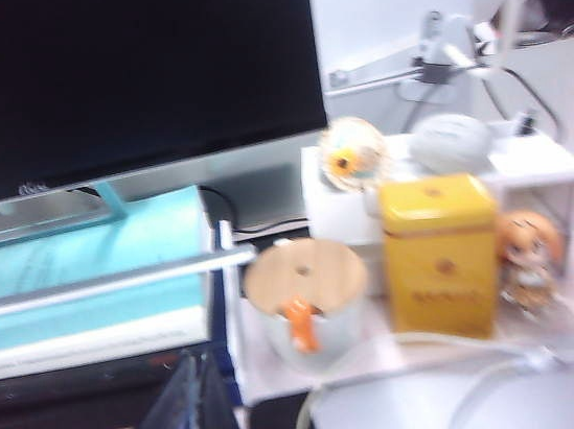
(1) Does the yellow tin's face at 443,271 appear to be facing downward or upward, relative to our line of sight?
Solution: downward
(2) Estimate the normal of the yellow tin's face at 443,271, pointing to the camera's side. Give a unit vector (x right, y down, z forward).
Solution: [-0.06, 0.52, -0.85]
